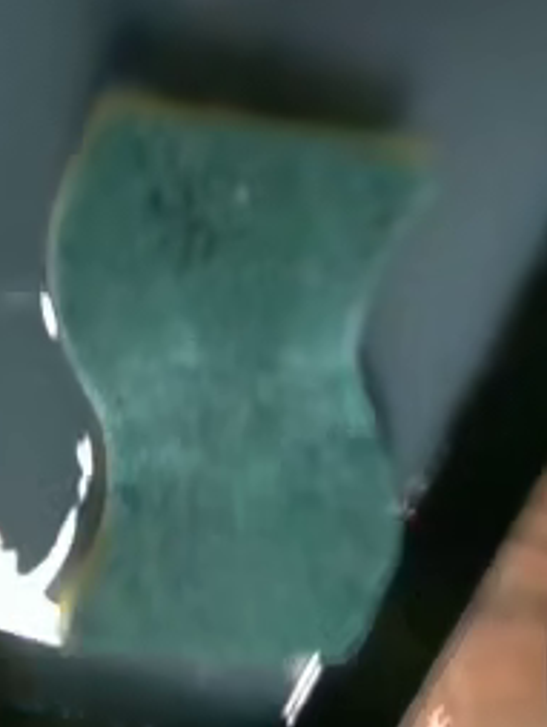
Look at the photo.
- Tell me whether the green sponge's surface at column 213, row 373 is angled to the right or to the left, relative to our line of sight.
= To the right.
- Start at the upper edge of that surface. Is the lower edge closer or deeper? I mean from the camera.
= Deeper.
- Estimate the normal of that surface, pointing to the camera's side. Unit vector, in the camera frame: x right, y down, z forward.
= x=0.20, y=0.38, z=-0.90
